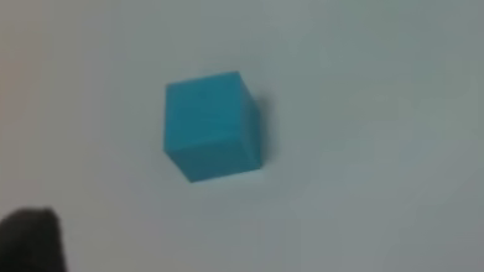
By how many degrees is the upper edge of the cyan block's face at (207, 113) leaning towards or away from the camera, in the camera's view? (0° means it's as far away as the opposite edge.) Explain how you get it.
Normal (right, down, forward): [-0.25, -0.49, -0.83]
Result: 33° away
